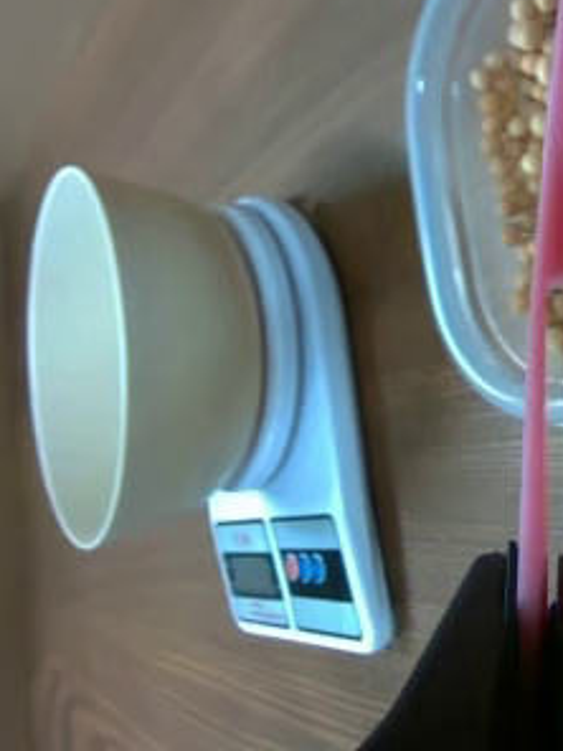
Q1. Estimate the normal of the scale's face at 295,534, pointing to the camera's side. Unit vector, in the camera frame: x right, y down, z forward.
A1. x=-0.89, y=0.16, z=-0.43

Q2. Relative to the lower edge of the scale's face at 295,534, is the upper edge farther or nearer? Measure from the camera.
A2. nearer

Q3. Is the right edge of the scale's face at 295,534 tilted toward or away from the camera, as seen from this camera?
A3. toward

